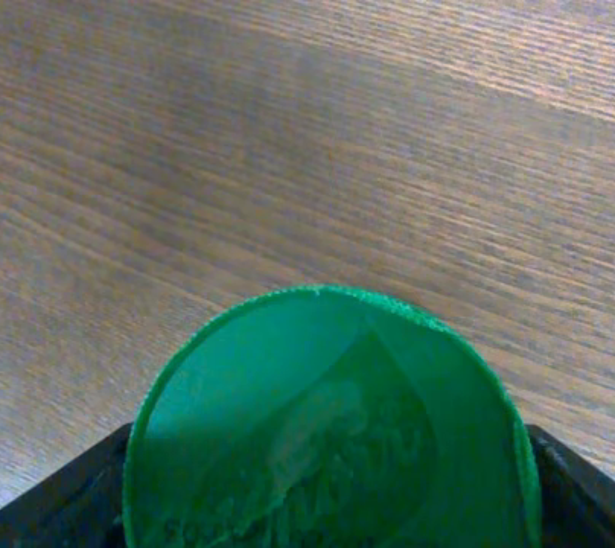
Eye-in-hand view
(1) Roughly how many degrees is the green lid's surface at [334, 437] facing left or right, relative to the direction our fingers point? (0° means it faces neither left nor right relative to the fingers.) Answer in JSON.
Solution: {"direction": "left", "degrees": 3}
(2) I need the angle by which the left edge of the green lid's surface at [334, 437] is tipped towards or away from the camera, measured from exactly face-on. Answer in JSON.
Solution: {"direction": "away", "degrees": 2}
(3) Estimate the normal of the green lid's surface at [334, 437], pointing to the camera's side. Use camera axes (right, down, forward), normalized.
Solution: x=-0.08, y=-0.25, z=-0.97
